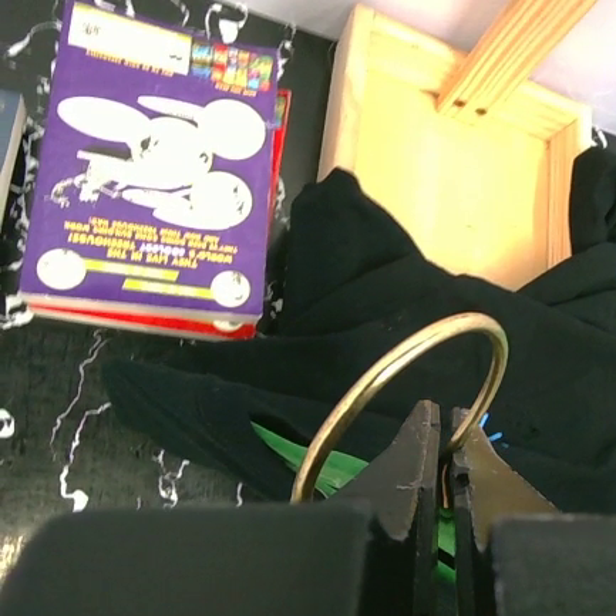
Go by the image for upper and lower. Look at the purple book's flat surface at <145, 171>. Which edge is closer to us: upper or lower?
The lower edge.

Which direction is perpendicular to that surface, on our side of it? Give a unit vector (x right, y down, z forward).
(0.21, -0.25, -0.95)

